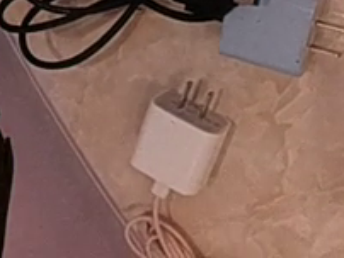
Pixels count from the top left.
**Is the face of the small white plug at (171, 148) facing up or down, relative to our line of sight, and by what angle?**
24 degrees down

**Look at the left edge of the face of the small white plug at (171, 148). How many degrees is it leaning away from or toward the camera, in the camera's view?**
27 degrees away from the camera

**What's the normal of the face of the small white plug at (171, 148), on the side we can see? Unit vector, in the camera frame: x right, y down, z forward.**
(-0.41, 0.34, -0.84)

